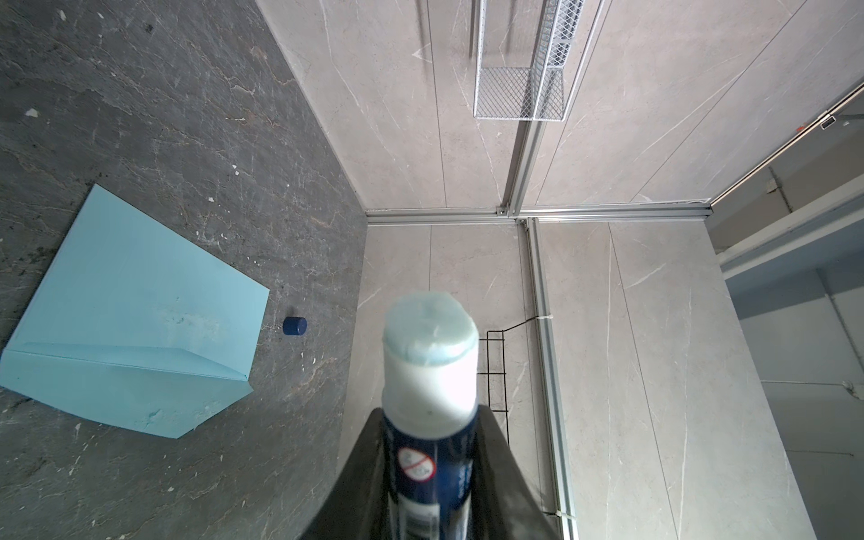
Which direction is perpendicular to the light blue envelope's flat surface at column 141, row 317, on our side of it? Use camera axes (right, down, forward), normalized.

(0.99, -0.03, -0.11)

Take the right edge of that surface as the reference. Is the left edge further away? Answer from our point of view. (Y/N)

N

